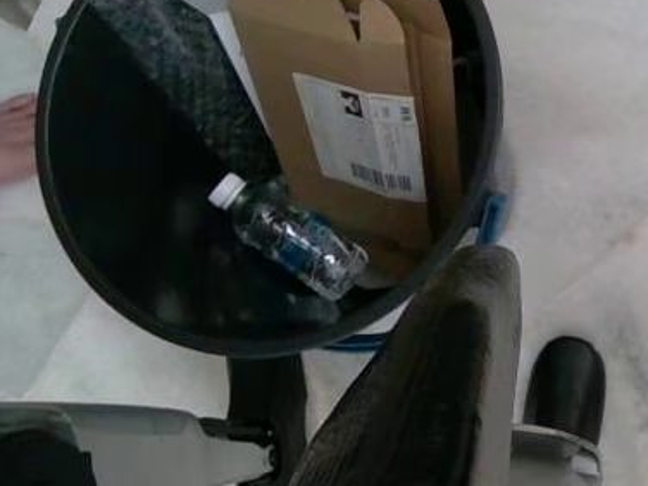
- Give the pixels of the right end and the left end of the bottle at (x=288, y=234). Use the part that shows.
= (x=353, y=284) and (x=220, y=182)
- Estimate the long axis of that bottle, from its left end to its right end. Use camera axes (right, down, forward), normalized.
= [0.72, 0.57, -0.40]
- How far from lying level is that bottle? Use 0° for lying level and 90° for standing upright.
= 5°
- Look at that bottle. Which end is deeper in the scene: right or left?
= left
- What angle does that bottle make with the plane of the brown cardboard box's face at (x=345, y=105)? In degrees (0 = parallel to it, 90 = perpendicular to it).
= 15°
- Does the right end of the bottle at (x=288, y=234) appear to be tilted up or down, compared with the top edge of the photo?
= down
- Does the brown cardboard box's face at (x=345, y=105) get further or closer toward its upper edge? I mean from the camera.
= closer
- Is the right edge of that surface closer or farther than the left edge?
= closer
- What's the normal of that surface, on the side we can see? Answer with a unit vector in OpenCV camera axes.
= [-0.49, 0.70, -0.52]
